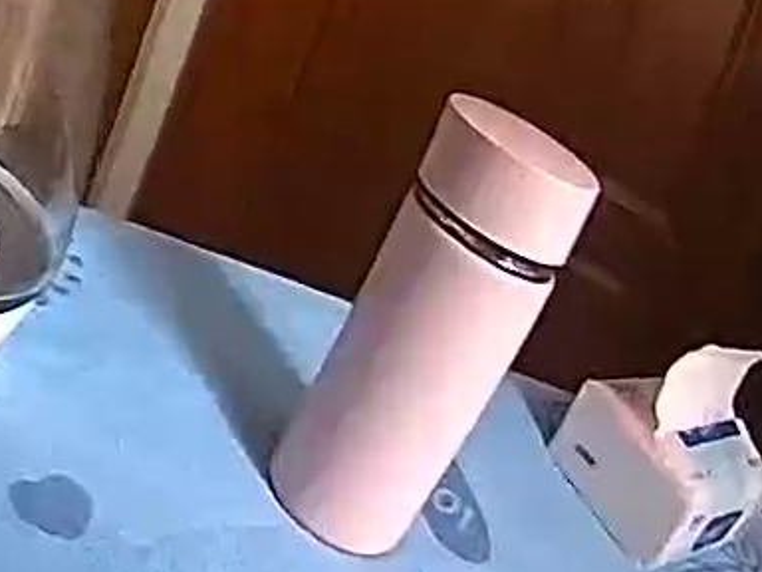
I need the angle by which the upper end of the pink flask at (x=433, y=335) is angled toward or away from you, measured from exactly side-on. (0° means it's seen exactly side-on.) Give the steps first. Ends: upper (x=531, y=125); lower (x=317, y=536)
Axis, lower to upper (right, down, forward): x=0.45, y=-0.83, z=-0.34
Result: 21° toward
